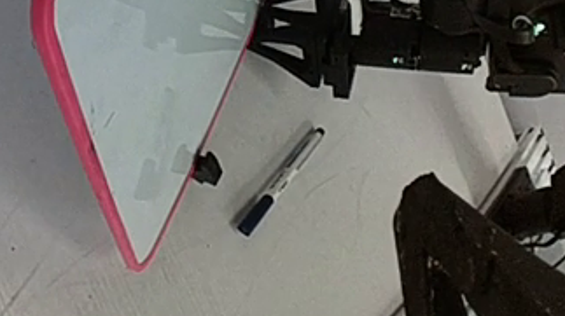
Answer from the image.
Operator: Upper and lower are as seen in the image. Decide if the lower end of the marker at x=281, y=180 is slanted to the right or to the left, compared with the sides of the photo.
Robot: left
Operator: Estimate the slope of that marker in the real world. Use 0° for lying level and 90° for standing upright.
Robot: 3°
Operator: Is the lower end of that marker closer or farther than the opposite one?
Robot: closer
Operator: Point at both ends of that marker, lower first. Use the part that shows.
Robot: x=239, y=231 and x=320, y=127
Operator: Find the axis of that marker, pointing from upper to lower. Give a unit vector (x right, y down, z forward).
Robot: x=-0.45, y=0.59, z=-0.67
